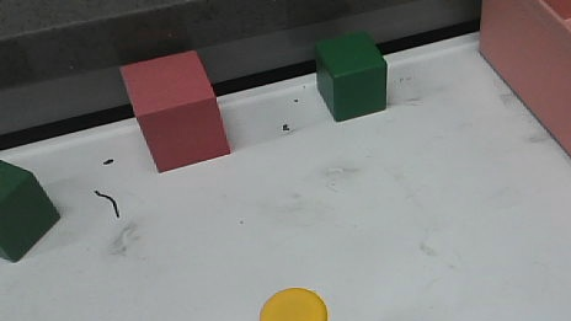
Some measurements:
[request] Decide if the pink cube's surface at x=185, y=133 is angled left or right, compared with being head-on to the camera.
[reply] Right
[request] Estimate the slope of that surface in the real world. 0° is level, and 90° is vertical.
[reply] 89 deg
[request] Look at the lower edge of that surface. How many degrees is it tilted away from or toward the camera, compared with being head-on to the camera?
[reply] 41 deg away
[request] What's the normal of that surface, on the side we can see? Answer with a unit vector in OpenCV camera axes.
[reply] x=0.31, y=0.67, z=-0.67
